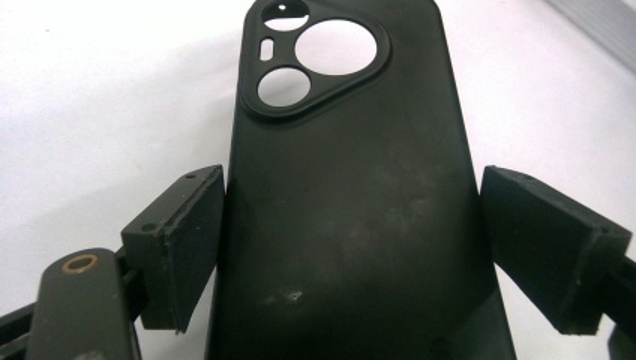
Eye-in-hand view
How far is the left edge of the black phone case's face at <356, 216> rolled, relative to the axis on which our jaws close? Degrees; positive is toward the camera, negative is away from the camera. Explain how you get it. Normal (right, down, forward): (-0.05, -0.37, -0.93)
Line between the fingertips: (1.00, 0.01, 0.00)
Result: -3
